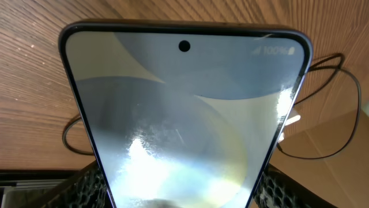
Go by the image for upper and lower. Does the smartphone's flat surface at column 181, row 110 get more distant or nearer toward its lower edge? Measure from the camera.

more distant

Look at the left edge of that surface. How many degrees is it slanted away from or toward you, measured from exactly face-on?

3° away

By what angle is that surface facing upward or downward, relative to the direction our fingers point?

5° down

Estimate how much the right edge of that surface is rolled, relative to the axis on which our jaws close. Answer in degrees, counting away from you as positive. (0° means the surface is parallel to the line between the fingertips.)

-2

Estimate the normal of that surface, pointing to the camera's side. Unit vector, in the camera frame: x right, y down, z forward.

[-0.04, 0.51, -0.86]

